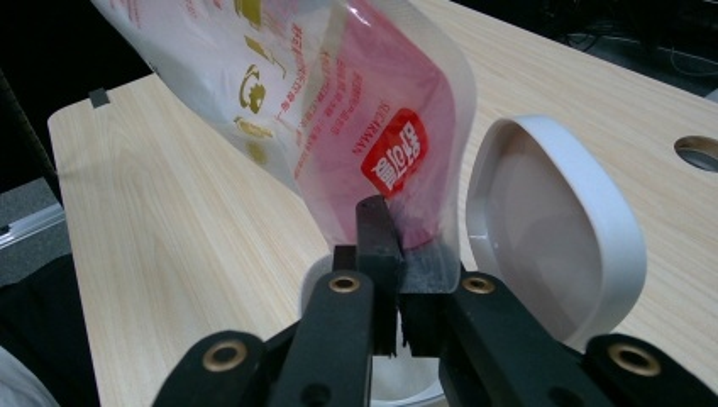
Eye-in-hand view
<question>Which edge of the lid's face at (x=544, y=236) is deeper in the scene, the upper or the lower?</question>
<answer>Lower.</answer>
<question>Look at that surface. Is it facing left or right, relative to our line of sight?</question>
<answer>Left.</answer>
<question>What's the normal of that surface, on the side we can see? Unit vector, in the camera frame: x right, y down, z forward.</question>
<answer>[-0.99, 0.13, -0.09]</answer>
